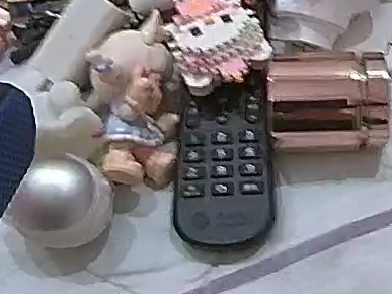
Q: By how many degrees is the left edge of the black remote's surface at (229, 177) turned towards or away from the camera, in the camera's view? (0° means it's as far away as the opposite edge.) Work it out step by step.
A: Normal (right, down, forward): x=-0.16, y=-0.47, z=-0.87
Result: 8° away from the camera
